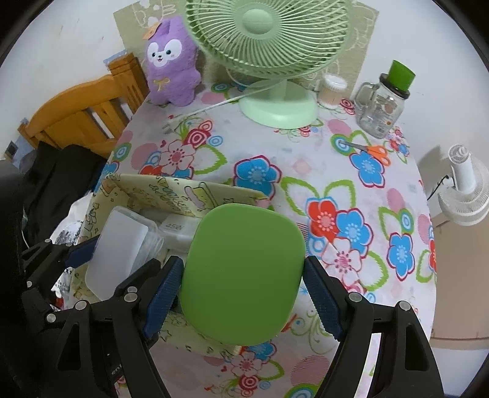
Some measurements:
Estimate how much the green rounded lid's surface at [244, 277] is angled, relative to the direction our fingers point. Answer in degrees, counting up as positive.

31

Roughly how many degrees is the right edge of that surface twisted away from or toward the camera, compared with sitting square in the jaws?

2 degrees toward the camera.

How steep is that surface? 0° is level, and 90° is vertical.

6 degrees.

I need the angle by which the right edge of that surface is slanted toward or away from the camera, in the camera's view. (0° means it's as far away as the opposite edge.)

1 degree toward the camera.

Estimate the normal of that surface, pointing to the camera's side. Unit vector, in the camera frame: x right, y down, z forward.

(-0.02, -0.33, -0.94)

